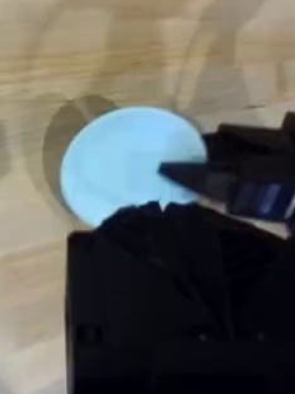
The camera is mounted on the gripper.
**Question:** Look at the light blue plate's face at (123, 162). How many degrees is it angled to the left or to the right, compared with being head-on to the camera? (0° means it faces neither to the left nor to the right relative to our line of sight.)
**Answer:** to the right by 10°

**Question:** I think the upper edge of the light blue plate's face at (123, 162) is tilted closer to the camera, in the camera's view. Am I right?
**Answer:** yes

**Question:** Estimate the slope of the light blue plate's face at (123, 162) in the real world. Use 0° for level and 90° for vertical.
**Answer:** 30°

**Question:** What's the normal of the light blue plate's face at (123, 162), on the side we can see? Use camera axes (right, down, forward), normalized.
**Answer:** (0.21, 0.35, -0.91)

